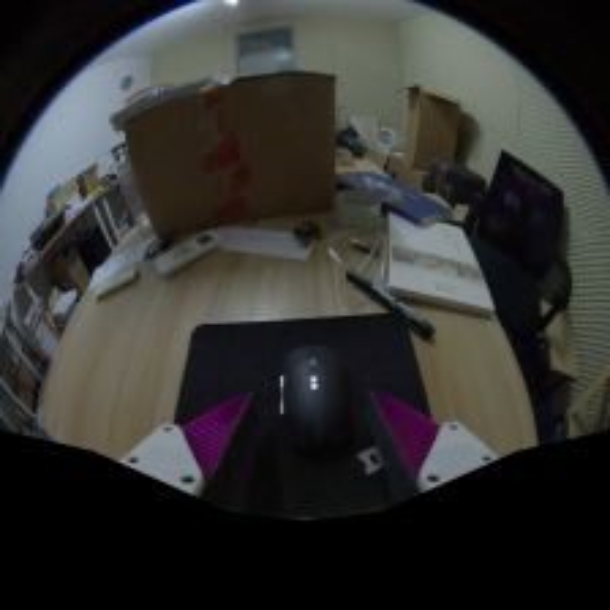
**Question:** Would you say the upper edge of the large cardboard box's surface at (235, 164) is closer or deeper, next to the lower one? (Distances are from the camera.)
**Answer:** Closer

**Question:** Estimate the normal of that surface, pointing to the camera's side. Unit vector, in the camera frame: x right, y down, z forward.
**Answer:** x=0.15, y=0.74, z=-0.66

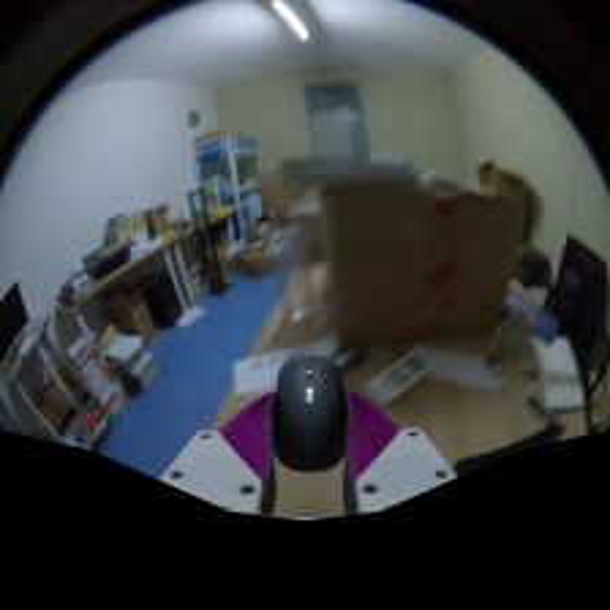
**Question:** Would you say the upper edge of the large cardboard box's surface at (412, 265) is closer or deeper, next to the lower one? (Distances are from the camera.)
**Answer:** Closer

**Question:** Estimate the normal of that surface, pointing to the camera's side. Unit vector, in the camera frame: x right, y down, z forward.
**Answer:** x=-0.07, y=0.52, z=-0.85

